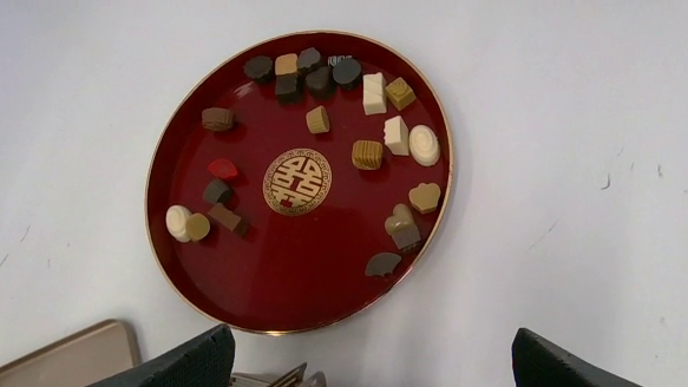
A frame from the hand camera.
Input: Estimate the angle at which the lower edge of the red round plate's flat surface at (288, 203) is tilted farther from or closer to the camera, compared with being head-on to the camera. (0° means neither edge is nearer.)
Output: 25° closer
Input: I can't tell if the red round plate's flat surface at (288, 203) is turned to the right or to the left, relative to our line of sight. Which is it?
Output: Left
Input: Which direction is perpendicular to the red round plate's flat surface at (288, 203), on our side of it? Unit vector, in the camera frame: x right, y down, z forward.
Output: x=-0.27, y=-0.41, z=-0.87
